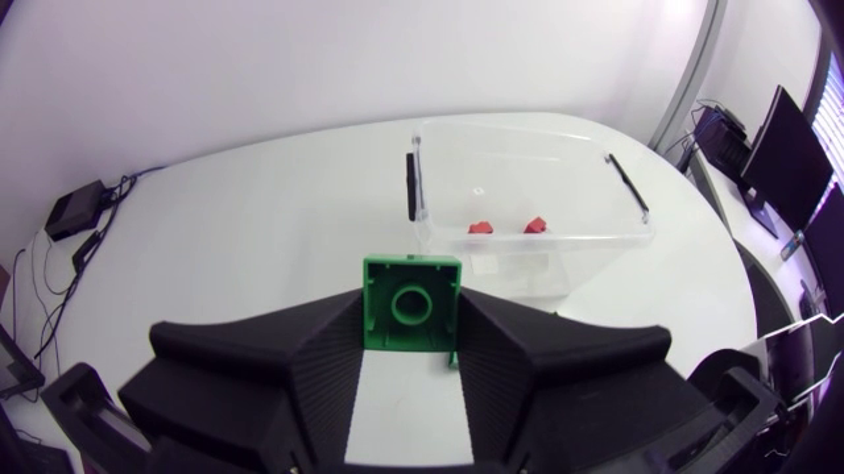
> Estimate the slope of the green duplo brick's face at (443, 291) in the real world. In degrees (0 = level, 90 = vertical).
40 degrees
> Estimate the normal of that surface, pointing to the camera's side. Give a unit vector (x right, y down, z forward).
x=0.03, y=0.05, z=-1.00
